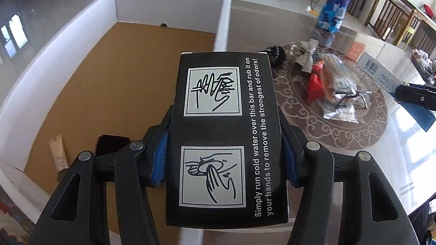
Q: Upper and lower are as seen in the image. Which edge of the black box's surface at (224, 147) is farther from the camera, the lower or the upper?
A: Upper
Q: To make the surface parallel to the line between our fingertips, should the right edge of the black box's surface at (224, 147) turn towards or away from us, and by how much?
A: Turn it away from us by 5 degrees
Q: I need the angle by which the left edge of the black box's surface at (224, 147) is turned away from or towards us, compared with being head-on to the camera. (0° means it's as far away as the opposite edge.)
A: Away by 4 degrees
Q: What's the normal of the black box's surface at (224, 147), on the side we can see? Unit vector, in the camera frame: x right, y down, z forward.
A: [-0.09, -0.30, -0.95]
